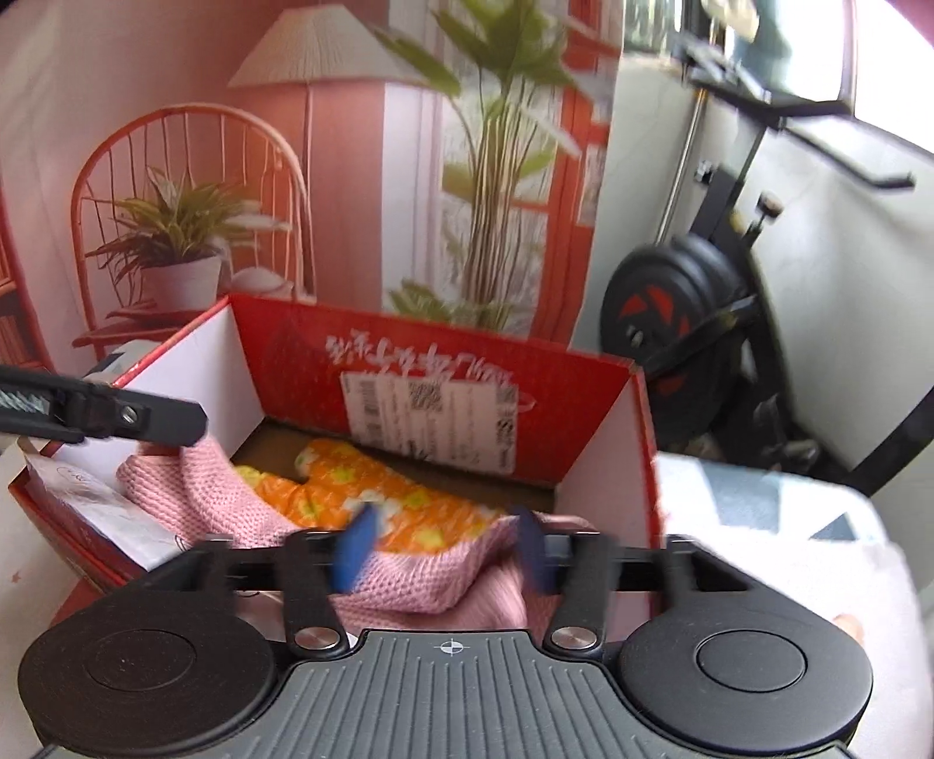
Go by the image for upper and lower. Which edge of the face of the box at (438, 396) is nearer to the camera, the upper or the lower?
upper

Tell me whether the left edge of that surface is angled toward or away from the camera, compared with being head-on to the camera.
away

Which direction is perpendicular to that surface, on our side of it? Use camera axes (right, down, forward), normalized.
(-0.22, 0.45, -0.86)

